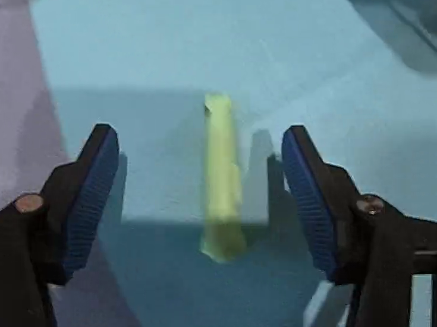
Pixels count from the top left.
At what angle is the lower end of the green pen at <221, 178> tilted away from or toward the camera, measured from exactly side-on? Toward by 15 deg.
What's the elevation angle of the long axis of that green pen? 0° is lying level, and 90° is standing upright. 0 deg.
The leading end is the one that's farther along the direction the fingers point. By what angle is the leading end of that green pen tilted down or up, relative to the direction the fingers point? Up by 39 deg.
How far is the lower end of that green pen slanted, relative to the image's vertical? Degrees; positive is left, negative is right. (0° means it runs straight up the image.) -1
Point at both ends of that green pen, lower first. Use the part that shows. <223, 263> and <219, 93>
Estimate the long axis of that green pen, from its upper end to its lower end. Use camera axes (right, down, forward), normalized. (0.02, 0.96, -0.28)
